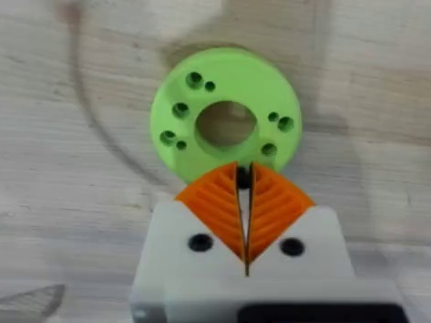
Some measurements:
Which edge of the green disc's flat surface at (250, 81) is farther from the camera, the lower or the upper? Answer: the lower edge
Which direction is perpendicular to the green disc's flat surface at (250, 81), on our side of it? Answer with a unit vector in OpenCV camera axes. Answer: [-0.03, 0.49, -0.87]
